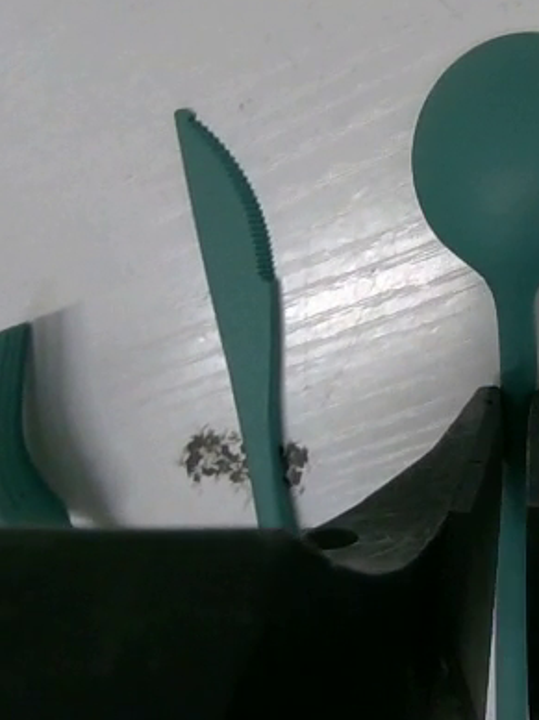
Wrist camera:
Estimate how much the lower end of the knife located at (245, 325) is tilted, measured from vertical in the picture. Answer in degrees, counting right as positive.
9
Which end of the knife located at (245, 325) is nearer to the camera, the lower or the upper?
Upper.
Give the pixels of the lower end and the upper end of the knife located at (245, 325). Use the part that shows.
(281, 536) and (211, 108)
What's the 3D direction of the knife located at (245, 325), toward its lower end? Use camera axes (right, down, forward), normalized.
(0.16, 0.97, 0.21)
